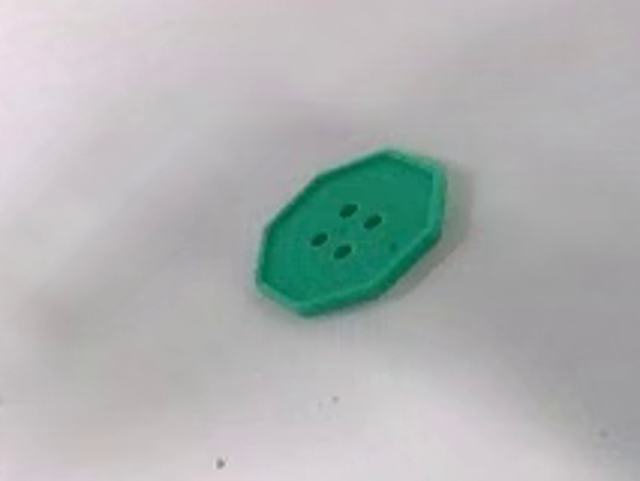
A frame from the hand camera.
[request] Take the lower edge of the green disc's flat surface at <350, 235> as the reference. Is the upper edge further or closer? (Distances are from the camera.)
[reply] further
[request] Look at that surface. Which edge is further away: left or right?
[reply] left
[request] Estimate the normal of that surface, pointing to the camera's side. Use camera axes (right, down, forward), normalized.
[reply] x=-0.43, y=-0.64, z=-0.64
